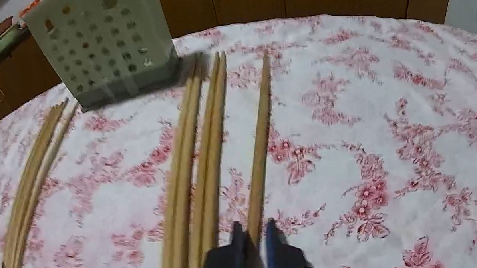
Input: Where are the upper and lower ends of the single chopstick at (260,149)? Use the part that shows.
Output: (268,51) and (252,247)
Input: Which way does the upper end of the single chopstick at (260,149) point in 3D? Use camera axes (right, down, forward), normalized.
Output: [0.12, -0.73, 0.67]
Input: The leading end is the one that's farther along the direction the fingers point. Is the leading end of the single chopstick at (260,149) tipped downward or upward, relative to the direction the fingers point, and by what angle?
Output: 41° upward.
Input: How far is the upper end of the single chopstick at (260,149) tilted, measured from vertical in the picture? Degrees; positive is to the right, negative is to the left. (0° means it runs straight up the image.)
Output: 5
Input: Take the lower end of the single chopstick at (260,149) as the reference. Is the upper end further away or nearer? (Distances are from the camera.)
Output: Further away.
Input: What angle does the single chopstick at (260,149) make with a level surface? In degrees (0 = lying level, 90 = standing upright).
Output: 0°.
